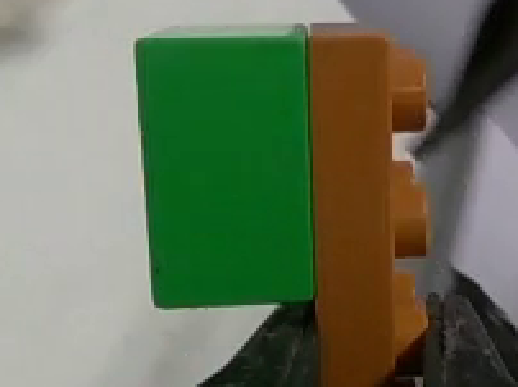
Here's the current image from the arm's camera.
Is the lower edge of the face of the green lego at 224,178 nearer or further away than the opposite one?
further away
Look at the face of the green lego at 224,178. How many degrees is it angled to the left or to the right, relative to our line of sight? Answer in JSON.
{"direction": "left", "degrees": 7}
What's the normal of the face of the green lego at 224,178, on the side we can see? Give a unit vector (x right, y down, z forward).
[-0.08, 0.24, -0.97]
